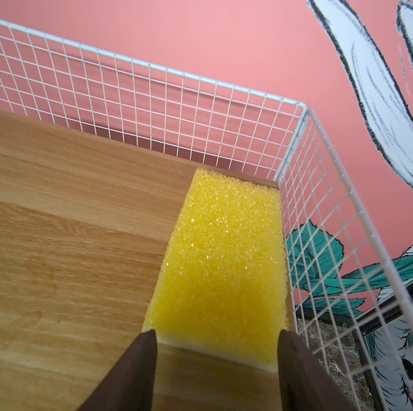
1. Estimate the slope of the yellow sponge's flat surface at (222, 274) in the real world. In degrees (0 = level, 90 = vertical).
1 degree
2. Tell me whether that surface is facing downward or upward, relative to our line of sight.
Upward
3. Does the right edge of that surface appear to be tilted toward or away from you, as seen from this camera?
Away from me
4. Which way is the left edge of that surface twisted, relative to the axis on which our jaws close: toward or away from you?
Toward me
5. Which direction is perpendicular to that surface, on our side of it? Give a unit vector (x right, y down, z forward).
[0.15, -0.70, -0.70]
